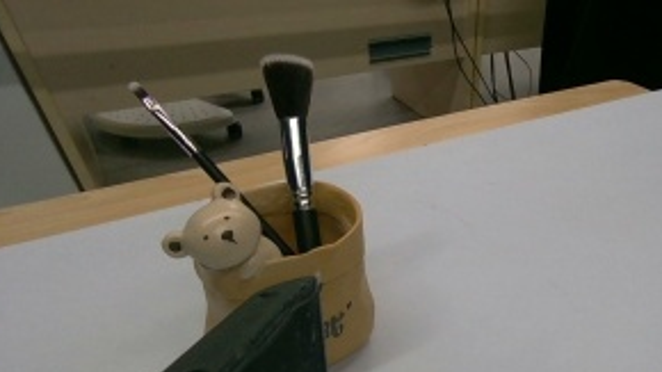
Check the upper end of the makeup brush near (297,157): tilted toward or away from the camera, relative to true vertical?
Away from the camera.
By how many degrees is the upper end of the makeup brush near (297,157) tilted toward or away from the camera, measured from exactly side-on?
6° away from the camera.
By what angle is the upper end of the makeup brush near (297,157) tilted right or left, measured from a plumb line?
3° right.
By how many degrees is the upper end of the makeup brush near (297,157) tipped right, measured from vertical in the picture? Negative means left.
-7
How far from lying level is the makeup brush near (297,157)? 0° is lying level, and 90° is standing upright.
58°.
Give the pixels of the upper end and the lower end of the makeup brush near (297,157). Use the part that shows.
(284,55) and (309,249)
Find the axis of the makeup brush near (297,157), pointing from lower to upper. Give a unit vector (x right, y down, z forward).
(-0.10, -0.99, 0.04)
